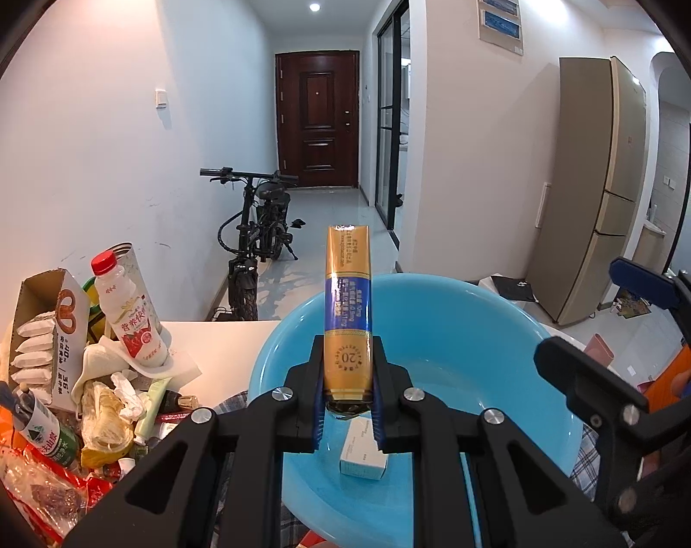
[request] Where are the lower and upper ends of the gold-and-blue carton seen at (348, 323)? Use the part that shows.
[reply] (346, 419) and (348, 225)
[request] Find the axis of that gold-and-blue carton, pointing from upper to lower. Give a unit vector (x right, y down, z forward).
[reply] x=-0.01, y=0.84, z=-0.55
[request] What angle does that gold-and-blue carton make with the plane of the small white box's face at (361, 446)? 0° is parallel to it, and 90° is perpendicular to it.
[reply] 23 degrees
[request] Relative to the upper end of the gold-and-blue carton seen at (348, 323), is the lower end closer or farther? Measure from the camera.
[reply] closer
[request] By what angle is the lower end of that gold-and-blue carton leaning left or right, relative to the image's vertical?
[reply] 1 degree left
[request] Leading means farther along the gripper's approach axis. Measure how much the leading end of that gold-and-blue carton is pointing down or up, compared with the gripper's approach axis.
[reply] 42 degrees up
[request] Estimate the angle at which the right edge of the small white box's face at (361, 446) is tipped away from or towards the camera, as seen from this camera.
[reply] 3 degrees away
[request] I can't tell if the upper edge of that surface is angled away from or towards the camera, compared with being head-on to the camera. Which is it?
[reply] away
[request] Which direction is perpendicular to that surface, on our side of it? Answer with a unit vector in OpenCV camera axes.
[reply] x=0.00, y=-0.83, z=-0.56
